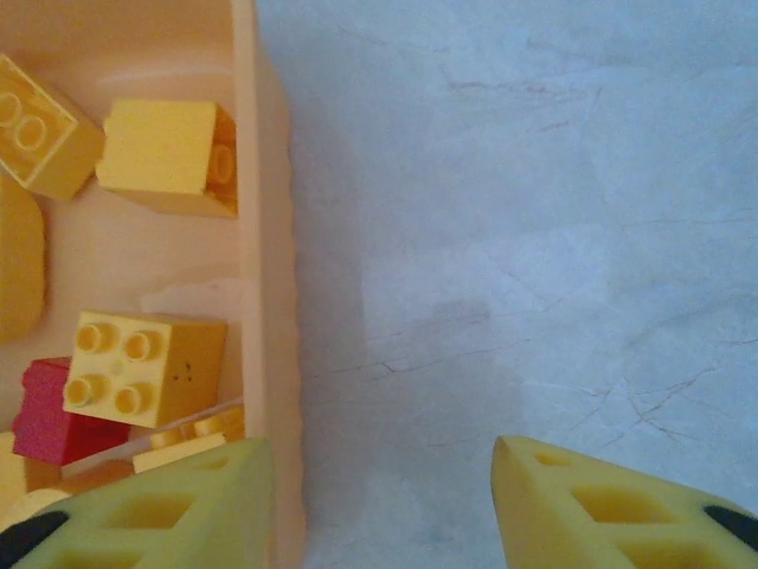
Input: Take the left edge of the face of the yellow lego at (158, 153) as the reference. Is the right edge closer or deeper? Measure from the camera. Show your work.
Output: Normal (right, down, forward): x=-0.13, y=-0.08, z=-0.99
Result: closer
